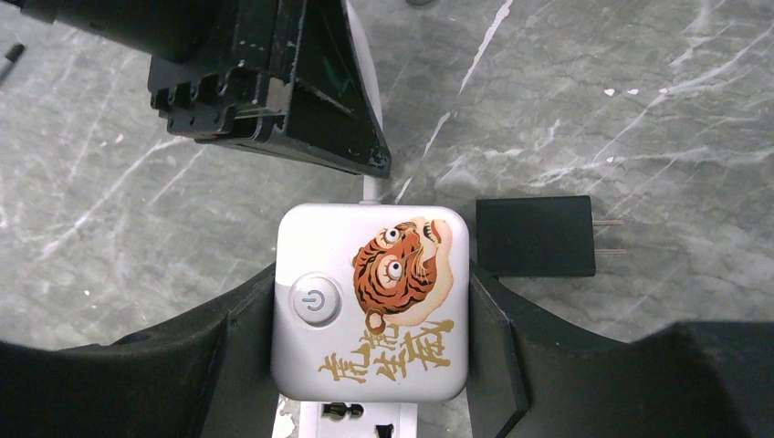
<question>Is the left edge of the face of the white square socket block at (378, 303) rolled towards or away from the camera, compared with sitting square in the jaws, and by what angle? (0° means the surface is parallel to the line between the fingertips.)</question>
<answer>towards by 1 degree</answer>
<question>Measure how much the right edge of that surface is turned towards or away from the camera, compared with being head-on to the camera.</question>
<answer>towards by 2 degrees</answer>
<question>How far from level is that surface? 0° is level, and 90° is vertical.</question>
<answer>14 degrees</answer>
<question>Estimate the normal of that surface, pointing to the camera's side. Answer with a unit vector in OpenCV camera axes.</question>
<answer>(-0.01, -0.10, -0.99)</answer>
